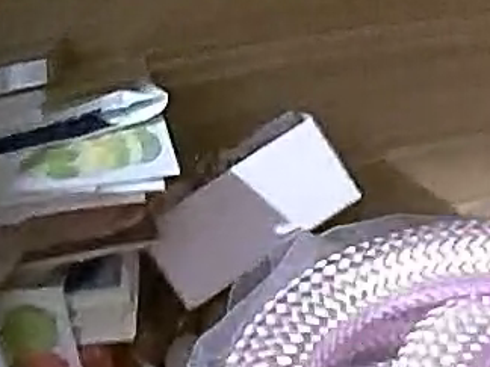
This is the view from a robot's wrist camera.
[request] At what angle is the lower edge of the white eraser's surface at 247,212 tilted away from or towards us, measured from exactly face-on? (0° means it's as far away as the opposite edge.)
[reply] away by 11 degrees
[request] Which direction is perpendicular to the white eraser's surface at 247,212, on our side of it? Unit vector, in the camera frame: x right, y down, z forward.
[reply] x=0.04, y=0.17, z=-0.99
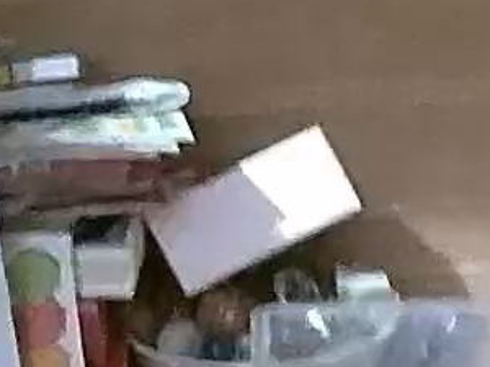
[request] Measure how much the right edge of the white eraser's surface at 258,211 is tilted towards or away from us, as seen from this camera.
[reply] away by 1 degree
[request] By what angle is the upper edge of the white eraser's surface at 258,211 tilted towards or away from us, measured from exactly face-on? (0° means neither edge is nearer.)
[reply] away by 1 degree
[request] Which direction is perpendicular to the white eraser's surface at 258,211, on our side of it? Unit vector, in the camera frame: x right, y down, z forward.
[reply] x=0.00, y=-0.05, z=-1.00
